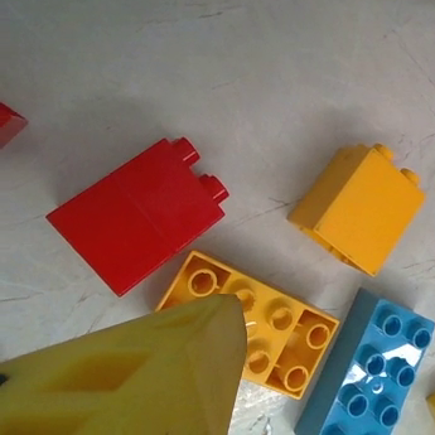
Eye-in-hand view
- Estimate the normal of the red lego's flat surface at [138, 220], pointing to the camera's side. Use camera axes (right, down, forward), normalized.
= (0.16, 0.11, -0.98)
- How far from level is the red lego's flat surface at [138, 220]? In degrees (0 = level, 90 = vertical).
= 1 degree.
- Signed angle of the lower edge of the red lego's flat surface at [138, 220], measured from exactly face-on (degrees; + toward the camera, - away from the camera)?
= -6
